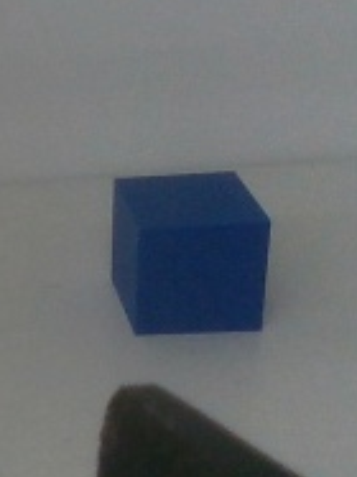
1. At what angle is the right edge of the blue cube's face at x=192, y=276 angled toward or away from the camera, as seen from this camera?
13° away
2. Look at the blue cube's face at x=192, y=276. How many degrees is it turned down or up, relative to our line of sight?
28° down
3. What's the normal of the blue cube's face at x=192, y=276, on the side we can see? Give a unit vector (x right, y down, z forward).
[0.19, 0.44, -0.88]
